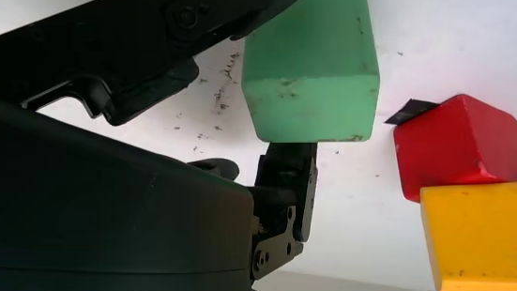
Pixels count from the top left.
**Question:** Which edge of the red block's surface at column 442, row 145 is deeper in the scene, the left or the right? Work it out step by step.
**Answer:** Normal (right, down, forward): (-0.86, -0.30, -0.41)
Result: left

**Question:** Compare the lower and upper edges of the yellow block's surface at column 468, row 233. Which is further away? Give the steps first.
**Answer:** Normal (right, down, forward): (-0.29, -0.42, -0.86)
Result: upper

